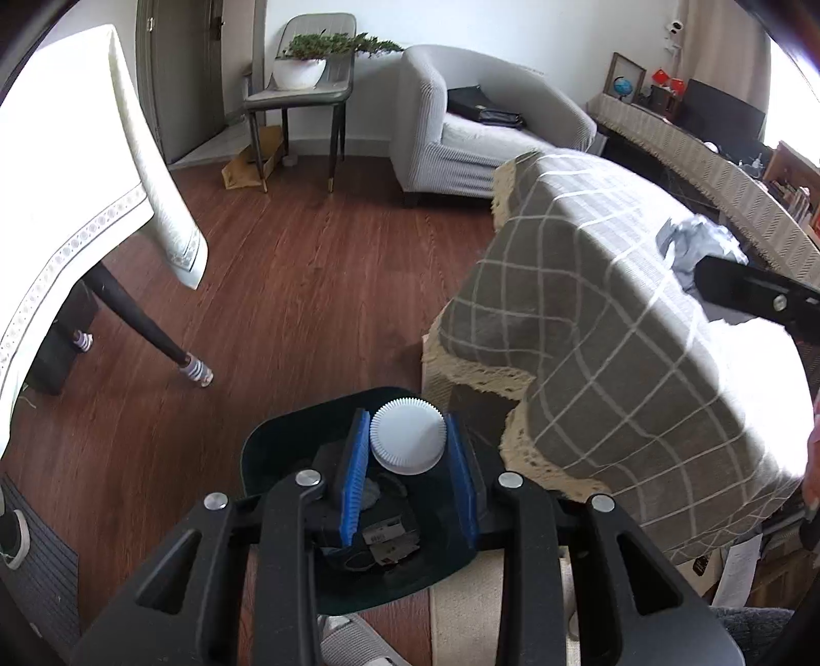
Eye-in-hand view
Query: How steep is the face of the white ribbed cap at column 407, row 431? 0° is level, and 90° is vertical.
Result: 2°
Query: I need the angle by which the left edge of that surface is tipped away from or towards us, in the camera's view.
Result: towards by 5°
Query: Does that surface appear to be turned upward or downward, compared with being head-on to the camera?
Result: up
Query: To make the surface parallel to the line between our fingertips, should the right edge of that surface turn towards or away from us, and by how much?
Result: turn it towards us by 4°
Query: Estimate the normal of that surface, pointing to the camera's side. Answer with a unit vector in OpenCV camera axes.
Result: (0.10, -0.60, -0.80)
